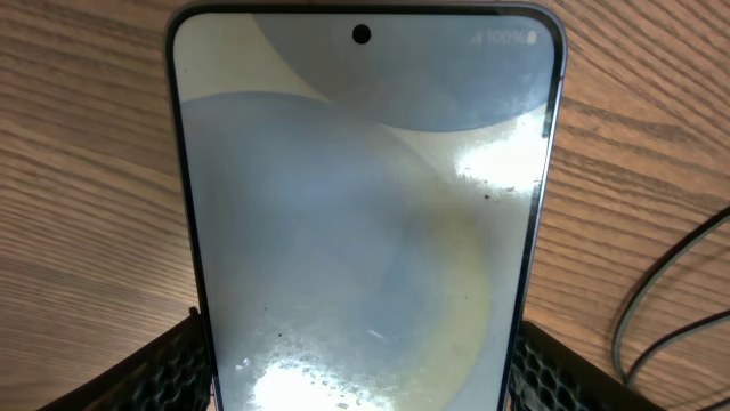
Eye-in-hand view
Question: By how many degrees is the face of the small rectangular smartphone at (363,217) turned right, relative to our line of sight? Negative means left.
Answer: -2

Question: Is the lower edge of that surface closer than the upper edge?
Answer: Nope

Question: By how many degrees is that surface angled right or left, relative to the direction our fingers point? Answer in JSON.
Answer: {"direction": "left", "degrees": 1}

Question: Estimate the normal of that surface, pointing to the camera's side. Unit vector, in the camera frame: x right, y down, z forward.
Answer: x=-0.02, y=0.32, z=-0.95

